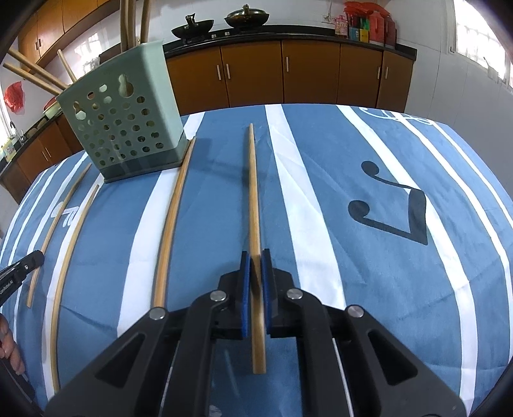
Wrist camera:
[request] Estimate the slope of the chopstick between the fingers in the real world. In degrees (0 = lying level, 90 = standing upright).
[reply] 0 deg
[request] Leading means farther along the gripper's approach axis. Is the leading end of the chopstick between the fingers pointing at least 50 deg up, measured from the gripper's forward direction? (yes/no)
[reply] no
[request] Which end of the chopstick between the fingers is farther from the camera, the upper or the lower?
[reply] upper
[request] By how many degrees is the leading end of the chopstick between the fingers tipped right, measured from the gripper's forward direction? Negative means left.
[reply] -2
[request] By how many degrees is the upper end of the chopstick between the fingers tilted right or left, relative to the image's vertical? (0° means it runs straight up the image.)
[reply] 2 deg left
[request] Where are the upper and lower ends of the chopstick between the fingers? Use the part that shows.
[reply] 250,123 and 260,373
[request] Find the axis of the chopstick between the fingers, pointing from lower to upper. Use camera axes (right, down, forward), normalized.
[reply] (-0.04, -0.76, 0.65)
